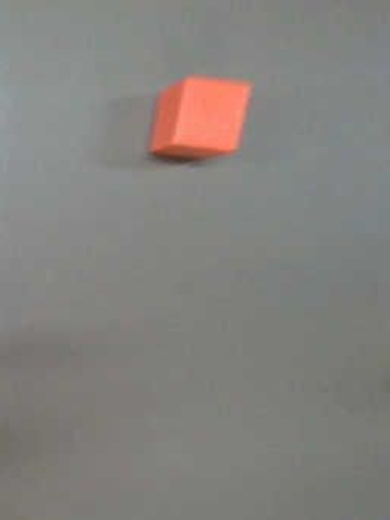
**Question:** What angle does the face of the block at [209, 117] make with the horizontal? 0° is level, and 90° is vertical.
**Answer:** 1°

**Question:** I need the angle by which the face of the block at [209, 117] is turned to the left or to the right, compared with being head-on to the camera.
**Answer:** 25° right

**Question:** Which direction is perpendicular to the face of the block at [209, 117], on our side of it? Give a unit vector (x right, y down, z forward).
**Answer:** x=0.42, y=0.10, z=-0.90

